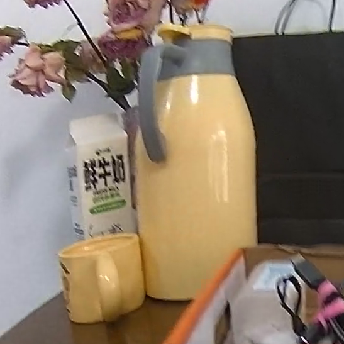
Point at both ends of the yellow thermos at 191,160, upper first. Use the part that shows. 195,23 and 200,298
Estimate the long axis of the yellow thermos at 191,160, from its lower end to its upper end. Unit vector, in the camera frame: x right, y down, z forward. [-0.08, -1.00, 0.04]
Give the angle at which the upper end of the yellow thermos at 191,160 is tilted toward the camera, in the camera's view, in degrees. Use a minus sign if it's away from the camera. -4
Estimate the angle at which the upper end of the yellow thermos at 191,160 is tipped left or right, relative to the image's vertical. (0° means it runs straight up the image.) Left by 1°
